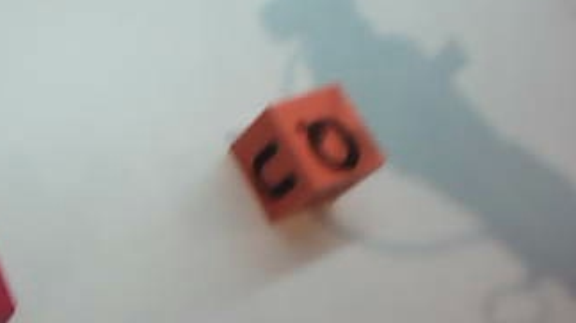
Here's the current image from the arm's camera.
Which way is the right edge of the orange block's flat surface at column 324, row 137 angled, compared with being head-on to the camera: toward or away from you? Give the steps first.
Normal (right, down, forward): (0.46, -0.40, -0.79)
Result: Away
